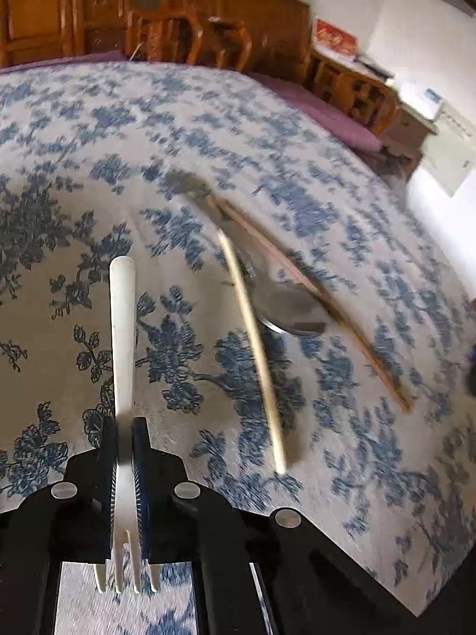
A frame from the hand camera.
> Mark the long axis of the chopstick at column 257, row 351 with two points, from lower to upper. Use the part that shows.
column 282, row 475 and column 220, row 229
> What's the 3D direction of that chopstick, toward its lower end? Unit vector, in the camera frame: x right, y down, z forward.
x=0.23, y=0.84, z=-0.49
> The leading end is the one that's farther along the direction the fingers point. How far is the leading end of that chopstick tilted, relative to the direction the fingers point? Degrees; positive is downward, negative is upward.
-47
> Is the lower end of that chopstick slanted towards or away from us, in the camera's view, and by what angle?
towards us by 26°
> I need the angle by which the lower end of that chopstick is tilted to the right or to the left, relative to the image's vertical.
to the right by 14°
